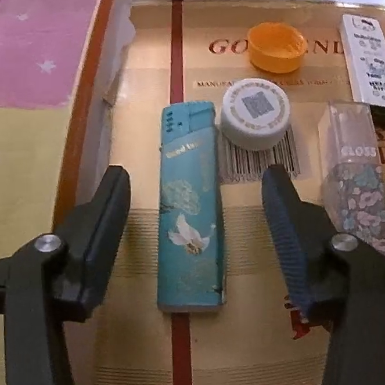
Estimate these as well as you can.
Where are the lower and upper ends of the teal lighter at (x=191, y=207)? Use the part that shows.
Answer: (x=193, y=312) and (x=189, y=101)
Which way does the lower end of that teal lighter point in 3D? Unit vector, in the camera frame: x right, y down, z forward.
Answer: x=0.01, y=0.94, z=-0.34
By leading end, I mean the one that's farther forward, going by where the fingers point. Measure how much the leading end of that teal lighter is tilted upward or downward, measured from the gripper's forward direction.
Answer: Up by 37 deg.
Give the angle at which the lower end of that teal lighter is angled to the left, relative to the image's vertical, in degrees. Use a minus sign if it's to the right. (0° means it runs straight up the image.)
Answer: -1
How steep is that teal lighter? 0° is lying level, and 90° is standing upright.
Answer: 5 deg.
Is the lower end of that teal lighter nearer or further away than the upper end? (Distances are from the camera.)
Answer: Nearer.
